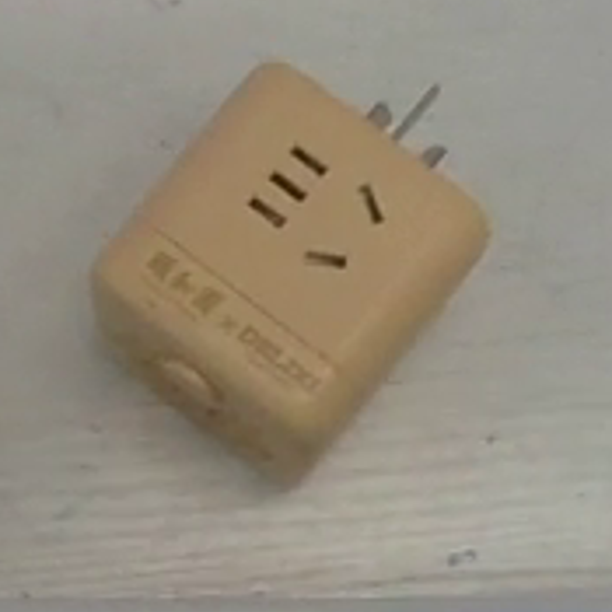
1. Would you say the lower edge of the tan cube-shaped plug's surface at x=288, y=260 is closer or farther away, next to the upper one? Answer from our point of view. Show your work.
Normal (right, down, forward): [0.11, -0.28, -0.95]
Result: Closer
